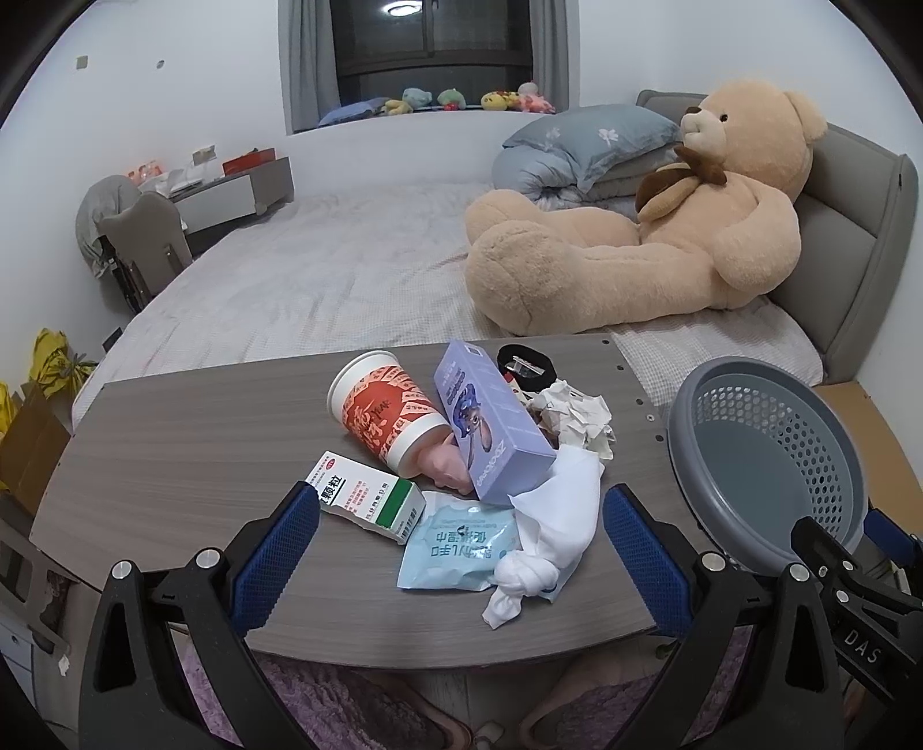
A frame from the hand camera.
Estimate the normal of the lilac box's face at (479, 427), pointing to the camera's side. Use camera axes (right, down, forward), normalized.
x=-0.87, y=-0.28, z=-0.41

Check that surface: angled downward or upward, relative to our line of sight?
Up.

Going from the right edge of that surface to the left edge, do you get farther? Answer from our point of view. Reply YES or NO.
YES

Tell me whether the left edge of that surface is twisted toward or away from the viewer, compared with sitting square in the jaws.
Away.

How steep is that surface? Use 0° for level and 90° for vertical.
59°.

